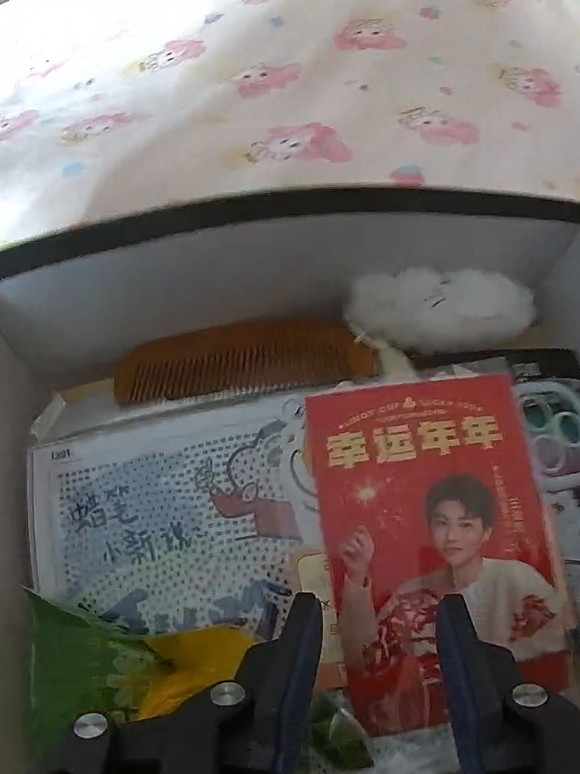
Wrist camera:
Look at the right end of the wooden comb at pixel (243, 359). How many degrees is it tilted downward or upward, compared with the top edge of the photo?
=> Upward by 7°
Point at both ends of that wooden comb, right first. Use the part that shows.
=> (376, 346) and (112, 380)
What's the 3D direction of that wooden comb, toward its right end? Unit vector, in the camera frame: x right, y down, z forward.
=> (0.99, -0.11, 0.04)
